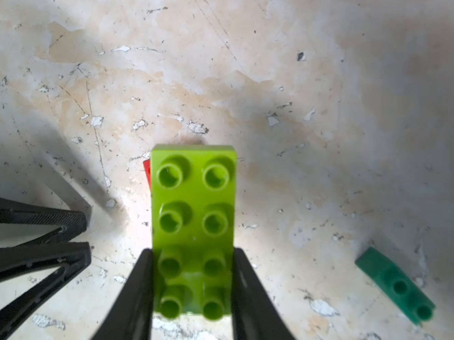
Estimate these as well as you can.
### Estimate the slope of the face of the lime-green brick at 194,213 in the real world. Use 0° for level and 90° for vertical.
8°

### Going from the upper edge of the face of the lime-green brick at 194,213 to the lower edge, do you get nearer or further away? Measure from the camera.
further away

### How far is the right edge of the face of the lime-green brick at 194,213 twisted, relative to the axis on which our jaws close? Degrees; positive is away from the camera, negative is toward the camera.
-1

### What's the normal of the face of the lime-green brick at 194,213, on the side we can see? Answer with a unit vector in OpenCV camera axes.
[0.15, 0.21, -0.97]

